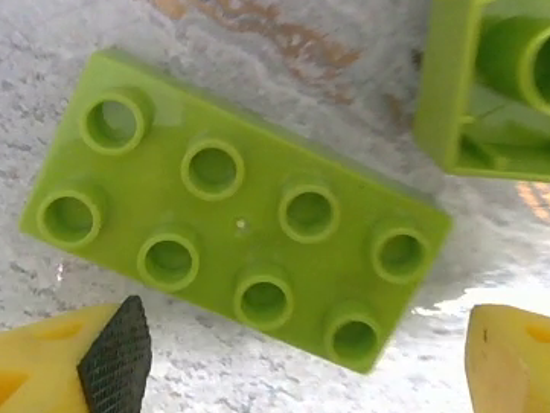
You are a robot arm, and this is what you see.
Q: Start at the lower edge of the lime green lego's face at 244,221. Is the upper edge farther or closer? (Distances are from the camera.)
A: closer
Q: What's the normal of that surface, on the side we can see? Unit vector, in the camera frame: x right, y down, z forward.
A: (0.03, 0.33, -0.94)
